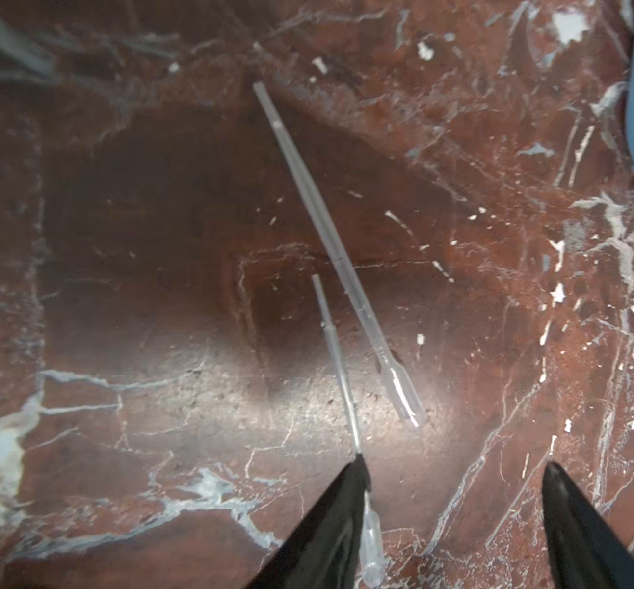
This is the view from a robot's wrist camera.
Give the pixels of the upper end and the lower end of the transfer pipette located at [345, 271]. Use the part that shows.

[258, 82] and [418, 428]

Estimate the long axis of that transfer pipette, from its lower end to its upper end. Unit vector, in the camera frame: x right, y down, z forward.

[-0.44, -0.88, -0.19]

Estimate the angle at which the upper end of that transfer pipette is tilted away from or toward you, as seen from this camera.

toward by 13°

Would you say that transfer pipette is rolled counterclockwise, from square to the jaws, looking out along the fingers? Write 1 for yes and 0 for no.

1

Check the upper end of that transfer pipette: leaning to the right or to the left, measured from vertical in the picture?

left

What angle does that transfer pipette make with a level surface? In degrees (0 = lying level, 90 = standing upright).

0°

